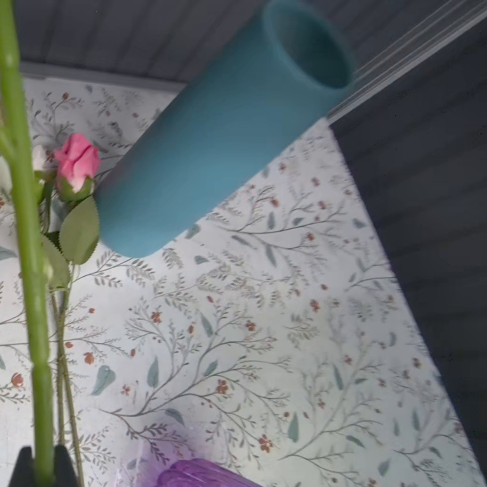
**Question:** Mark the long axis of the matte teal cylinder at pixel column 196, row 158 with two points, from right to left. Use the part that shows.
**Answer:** column 333, row 29 and column 106, row 243

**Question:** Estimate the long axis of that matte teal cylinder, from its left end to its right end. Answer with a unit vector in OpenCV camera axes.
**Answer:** x=0.73, y=-0.41, z=-0.54

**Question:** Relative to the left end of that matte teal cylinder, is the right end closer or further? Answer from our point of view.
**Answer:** Closer.

